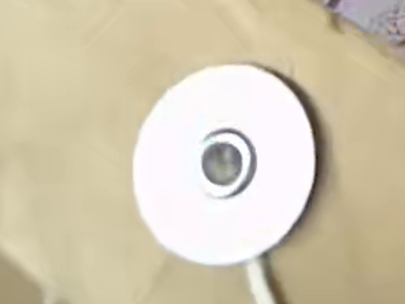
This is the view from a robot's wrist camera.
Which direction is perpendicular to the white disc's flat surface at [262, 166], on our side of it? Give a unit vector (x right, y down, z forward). [-0.43, -0.04, -0.90]
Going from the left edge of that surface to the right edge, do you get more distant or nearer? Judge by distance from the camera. Nearer
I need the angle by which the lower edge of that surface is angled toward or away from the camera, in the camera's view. Toward by 2°
